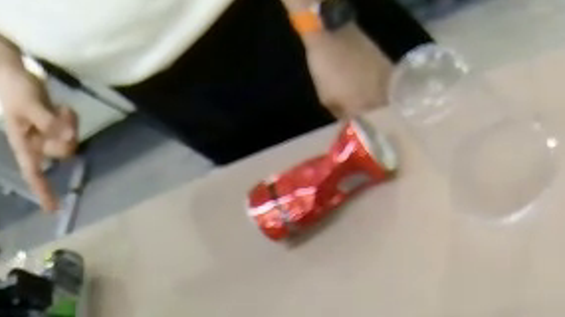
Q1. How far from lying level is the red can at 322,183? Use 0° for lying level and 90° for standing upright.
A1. 2°

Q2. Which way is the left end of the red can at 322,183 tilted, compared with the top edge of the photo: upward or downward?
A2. Down

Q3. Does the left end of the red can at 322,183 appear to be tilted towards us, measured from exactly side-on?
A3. No

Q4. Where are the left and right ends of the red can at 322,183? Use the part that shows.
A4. 257,225 and 387,140

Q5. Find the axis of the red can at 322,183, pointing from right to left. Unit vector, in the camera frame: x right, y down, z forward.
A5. x=-0.77, y=0.55, z=0.33

